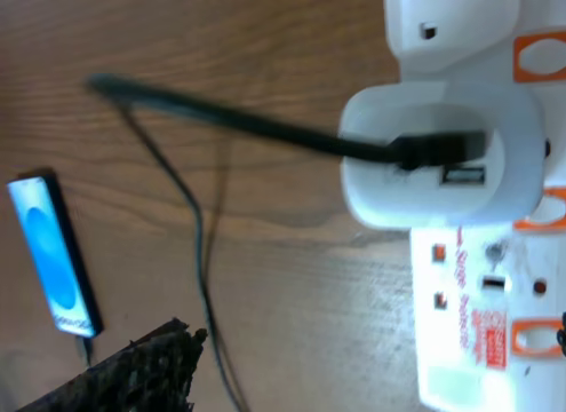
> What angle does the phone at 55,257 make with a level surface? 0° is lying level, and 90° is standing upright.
0°
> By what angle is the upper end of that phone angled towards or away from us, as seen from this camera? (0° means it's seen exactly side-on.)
11° towards
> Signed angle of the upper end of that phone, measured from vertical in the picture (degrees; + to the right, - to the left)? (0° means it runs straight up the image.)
-17
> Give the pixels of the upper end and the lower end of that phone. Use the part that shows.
28,171 and 81,341
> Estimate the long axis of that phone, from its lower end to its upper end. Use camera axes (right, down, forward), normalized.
[-0.17, -0.97, -0.17]
